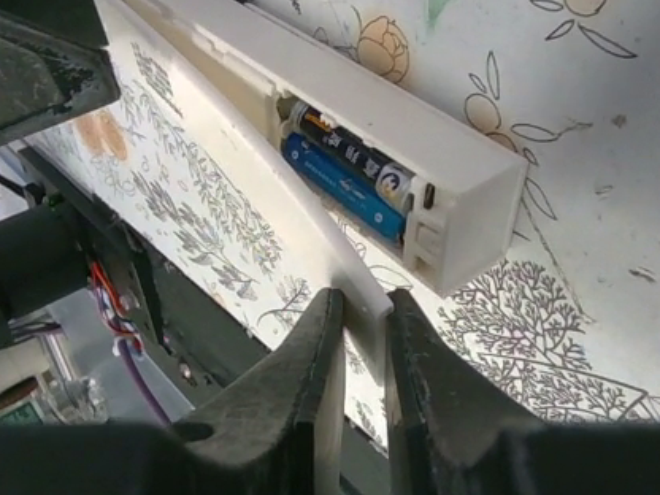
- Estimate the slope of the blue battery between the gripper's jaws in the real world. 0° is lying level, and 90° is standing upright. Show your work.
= Ends: right x=406, y=234; left x=283, y=141
Axis, left to right (right, down, forward): x=0.67, y=0.56, z=-0.48
Up: x=-0.77, y=0.42, z=-0.48
Result: 3 deg.
